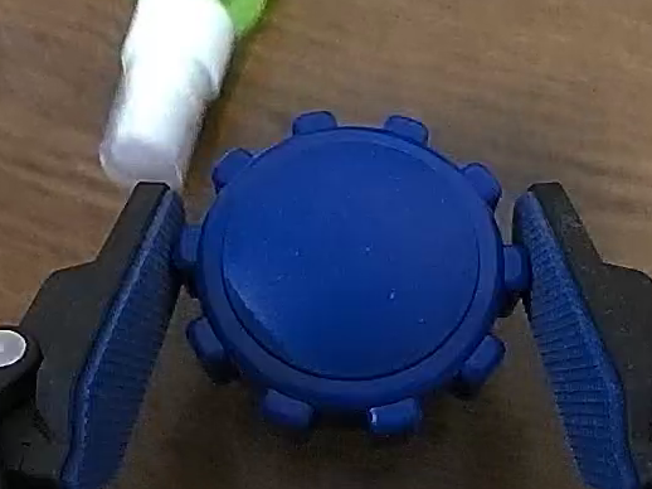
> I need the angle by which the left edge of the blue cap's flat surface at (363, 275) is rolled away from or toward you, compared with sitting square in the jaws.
1° toward
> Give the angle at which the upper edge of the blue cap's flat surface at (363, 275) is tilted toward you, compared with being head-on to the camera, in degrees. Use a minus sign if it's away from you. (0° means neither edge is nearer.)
-18
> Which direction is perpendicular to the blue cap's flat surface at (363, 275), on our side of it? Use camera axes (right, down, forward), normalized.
[-0.01, -0.35, -0.94]
